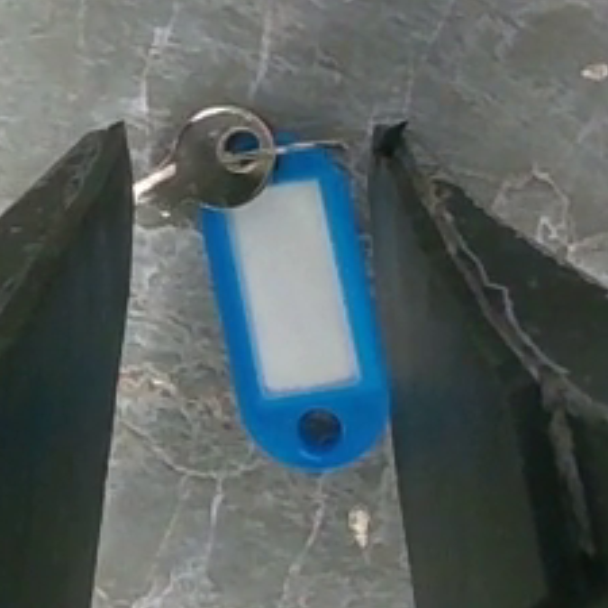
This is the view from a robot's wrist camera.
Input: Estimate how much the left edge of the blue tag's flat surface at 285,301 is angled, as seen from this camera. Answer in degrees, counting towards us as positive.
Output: 2
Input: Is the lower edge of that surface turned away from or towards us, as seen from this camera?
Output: away from us
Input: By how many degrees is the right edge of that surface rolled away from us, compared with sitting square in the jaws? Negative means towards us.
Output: 1
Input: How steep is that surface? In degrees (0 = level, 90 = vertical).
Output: 3°
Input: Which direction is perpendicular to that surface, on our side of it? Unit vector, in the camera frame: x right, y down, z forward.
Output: (0.04, 0.21, -0.98)
